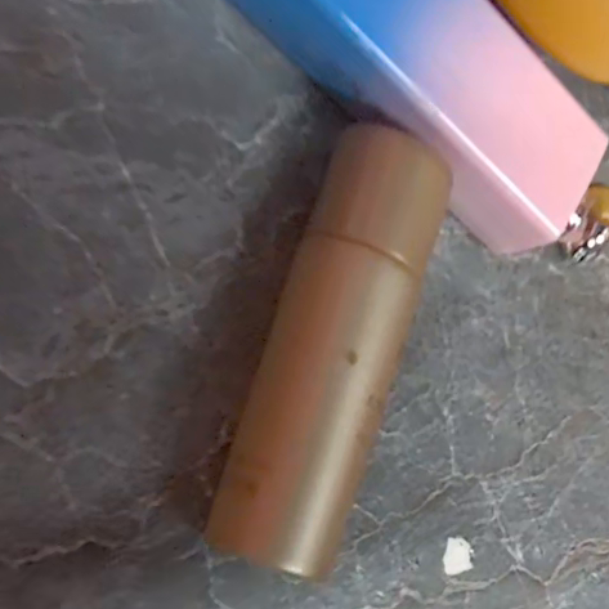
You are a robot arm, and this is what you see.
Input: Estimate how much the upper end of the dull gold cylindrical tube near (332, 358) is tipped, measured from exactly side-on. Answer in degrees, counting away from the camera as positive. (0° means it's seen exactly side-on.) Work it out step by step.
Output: Ends: upper (404, 133); lower (265, 566)
Axis, lower to upper (right, down, forward): [0.33, -0.92, 0.20]
Result: 10
